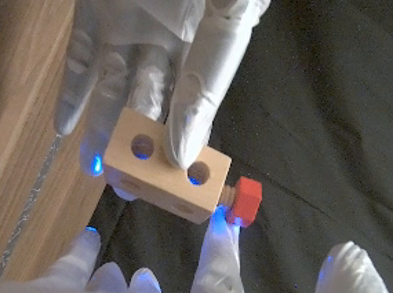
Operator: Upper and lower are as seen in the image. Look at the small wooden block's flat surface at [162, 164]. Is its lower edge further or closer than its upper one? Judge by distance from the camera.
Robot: closer
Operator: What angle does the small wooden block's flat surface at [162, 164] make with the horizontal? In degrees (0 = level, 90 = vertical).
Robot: 86°
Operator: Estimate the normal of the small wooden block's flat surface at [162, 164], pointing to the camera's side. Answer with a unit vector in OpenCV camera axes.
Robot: [0.21, -0.40, -0.89]
